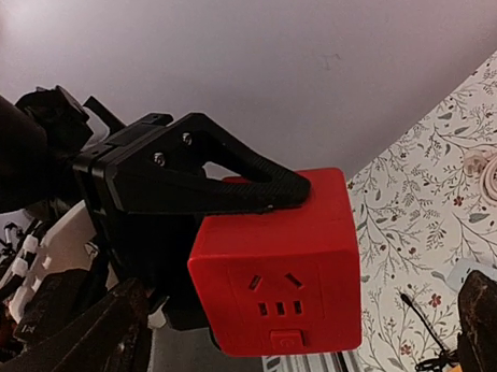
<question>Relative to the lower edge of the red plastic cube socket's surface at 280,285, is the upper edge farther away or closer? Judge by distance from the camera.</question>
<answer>closer</answer>
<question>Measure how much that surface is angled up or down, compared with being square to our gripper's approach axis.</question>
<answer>up by 8 deg</answer>
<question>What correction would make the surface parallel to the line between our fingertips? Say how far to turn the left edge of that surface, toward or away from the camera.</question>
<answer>turn it toward the camera by 1 deg</answer>
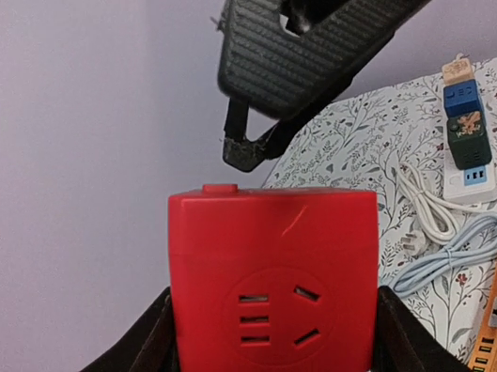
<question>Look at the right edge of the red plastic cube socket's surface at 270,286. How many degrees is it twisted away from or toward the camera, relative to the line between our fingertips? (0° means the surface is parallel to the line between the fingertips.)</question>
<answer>away by 6 deg</answer>
